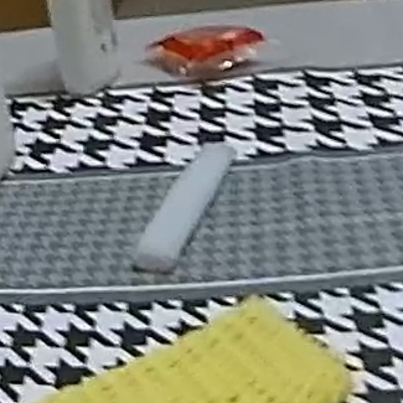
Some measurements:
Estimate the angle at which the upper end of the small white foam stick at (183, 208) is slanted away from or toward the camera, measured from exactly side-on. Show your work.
Ends: upper (225, 142); lower (141, 273)
Axis, lower to upper (right, down, forward): [0.32, -0.53, 0.78]
Result: Away from the camera by 51 degrees.
